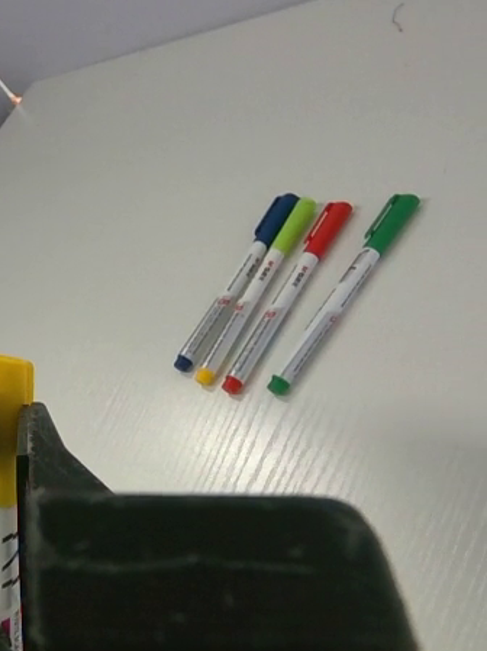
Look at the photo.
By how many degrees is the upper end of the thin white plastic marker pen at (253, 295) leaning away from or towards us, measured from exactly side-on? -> 24° away
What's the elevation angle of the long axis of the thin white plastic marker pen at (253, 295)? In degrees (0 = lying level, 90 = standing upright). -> 1°
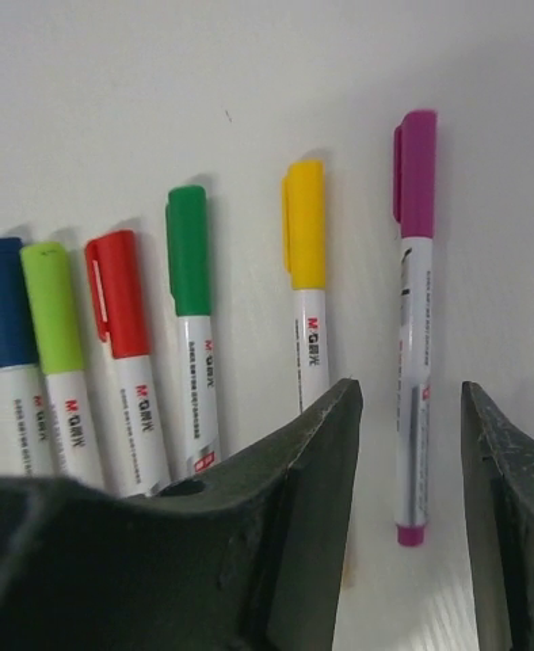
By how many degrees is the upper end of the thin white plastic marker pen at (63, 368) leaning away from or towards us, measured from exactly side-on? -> 3° away
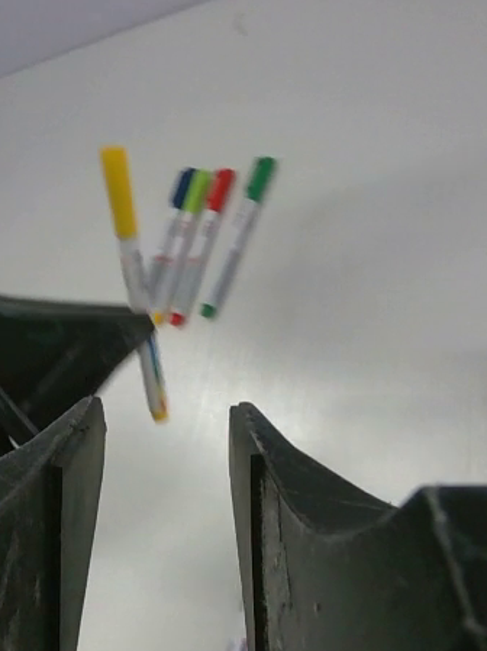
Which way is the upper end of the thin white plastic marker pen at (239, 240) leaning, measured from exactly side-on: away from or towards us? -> away
